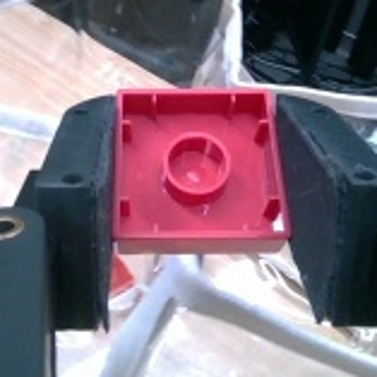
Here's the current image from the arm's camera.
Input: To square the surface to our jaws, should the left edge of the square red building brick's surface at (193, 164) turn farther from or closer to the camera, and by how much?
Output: turn it 1° farther from the camera
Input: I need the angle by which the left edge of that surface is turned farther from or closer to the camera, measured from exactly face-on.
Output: 6° closer
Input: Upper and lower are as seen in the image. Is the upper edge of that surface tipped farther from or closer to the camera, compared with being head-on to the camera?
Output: farther
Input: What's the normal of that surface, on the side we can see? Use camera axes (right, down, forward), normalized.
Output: [0.08, -0.38, -0.92]
